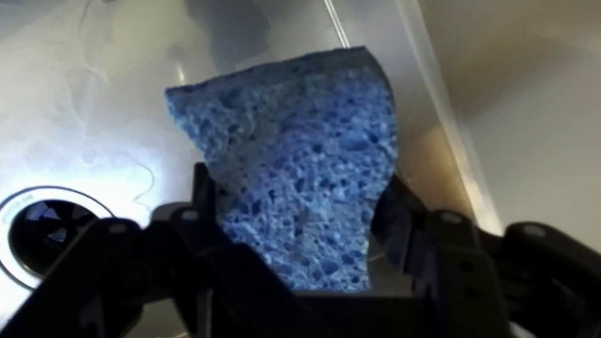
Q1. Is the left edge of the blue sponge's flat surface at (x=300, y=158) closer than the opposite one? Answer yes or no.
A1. Yes.

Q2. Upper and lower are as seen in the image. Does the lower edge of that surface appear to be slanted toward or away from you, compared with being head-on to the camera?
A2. Away.

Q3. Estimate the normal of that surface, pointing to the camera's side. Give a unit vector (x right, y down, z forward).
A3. (0.13, 0.53, -0.84)

